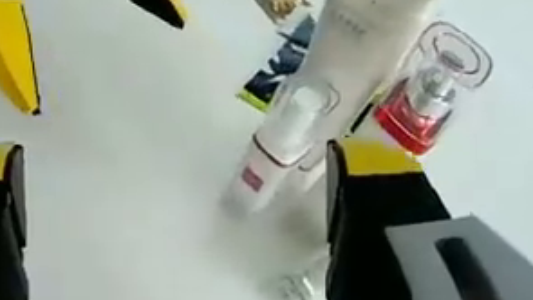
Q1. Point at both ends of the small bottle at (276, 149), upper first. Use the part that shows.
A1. (312, 87) and (236, 208)

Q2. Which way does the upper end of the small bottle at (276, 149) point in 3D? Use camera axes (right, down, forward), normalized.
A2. (0.33, -0.59, -0.74)

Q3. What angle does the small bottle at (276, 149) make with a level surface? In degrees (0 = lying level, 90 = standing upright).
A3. 83°.

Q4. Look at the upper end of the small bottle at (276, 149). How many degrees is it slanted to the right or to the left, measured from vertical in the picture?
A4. To the right by 32°.

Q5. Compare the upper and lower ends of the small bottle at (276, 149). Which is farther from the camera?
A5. The lower end.

